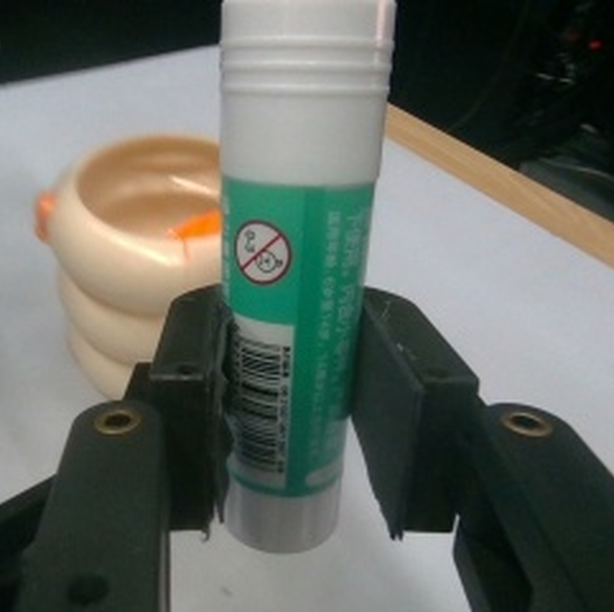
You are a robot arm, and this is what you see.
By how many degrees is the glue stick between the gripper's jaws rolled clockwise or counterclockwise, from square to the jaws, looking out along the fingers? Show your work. Ends: lower (278, 552); upper (310, 0)
Axis, upper to lower (right, down, forward): x=-0.06, y=0.93, z=0.37
Fingers: x=-0.13, y=-0.31, z=0.94
Result: 0°
